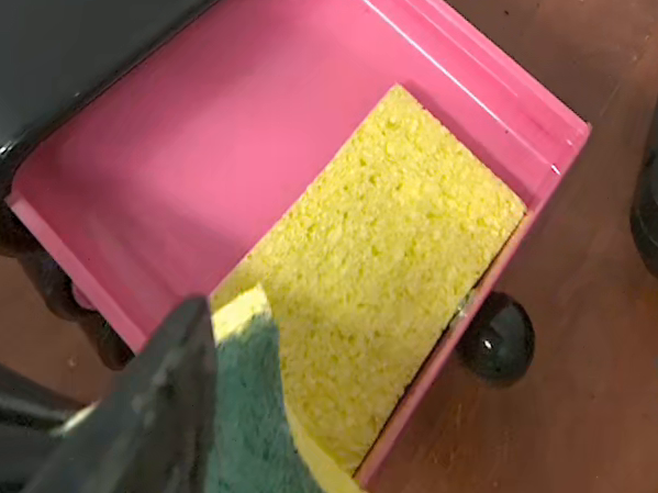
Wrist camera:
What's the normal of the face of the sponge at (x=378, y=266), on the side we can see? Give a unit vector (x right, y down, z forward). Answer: [0.00, -0.23, -0.97]
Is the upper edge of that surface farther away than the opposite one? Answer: yes
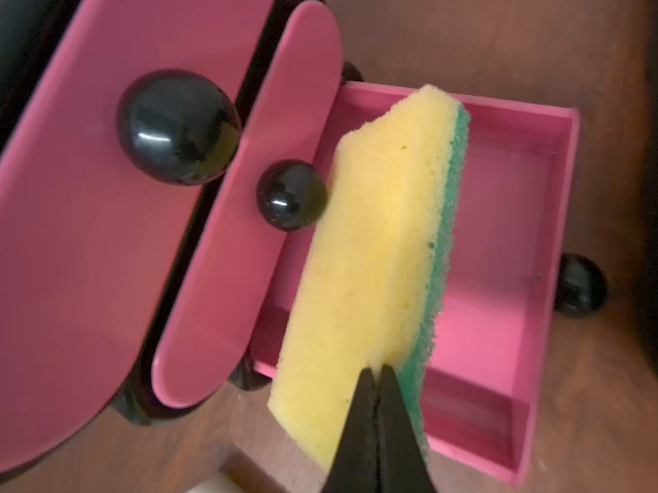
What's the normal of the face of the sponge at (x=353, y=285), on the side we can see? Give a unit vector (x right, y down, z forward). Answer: [-0.85, -0.25, -0.48]
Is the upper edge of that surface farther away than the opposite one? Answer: yes
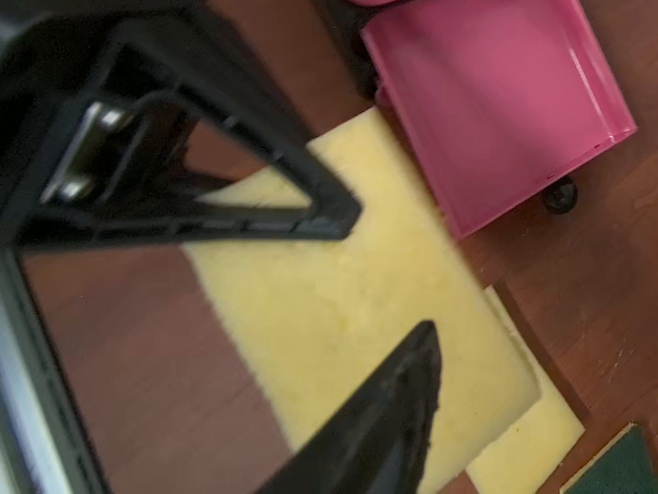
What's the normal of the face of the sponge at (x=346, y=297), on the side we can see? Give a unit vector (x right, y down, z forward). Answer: [-0.40, -0.19, -0.90]
